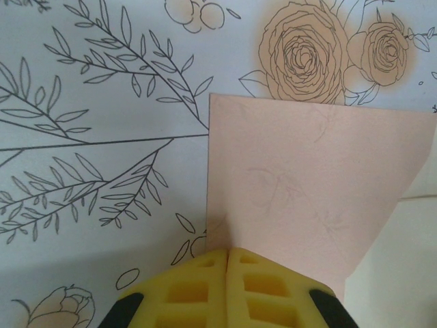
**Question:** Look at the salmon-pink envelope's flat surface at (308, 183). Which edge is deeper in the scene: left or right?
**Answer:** right

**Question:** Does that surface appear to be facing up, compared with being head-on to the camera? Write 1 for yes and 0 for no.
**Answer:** 0

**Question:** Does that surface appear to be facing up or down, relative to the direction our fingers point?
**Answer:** up

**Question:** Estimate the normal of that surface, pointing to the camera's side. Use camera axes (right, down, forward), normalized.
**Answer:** x=0.34, y=0.11, z=-0.93

